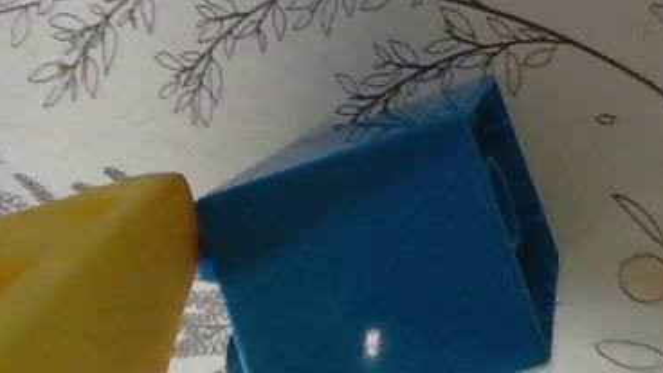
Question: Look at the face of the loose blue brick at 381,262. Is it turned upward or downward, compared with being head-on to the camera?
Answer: Down.

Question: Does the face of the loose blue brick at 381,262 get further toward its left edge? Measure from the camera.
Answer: Yes.

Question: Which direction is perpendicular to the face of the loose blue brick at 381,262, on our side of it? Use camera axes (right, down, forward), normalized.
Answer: (-0.32, 0.24, -0.92)

